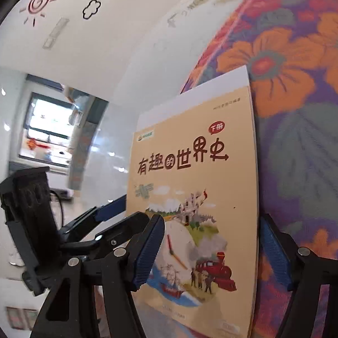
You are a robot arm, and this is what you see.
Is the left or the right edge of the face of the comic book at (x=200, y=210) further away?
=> Left
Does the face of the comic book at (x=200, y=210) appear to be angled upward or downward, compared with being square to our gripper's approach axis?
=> Up
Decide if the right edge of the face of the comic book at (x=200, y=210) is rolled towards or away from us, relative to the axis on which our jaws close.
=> Towards
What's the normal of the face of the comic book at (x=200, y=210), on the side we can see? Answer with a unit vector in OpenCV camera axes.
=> x=-0.72, y=-0.19, z=-0.67
